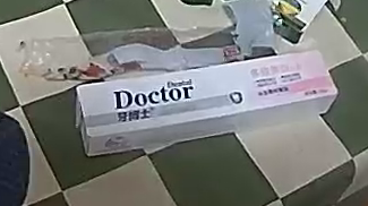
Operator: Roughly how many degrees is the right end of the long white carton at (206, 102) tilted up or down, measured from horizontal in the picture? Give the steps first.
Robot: Ends: right (333, 75); left (78, 124)
Result: up by 11 deg
